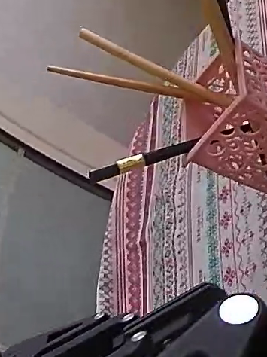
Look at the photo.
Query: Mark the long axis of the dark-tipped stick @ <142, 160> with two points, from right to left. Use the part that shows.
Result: <197, 142> and <88, 177>
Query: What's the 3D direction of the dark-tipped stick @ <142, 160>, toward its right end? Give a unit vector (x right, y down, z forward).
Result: (0.92, -0.31, 0.26)
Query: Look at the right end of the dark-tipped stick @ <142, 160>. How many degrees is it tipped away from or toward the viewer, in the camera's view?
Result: away by 17°
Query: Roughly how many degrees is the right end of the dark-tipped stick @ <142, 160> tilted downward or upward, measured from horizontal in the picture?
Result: up by 18°
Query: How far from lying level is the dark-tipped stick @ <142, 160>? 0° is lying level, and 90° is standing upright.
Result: 51°
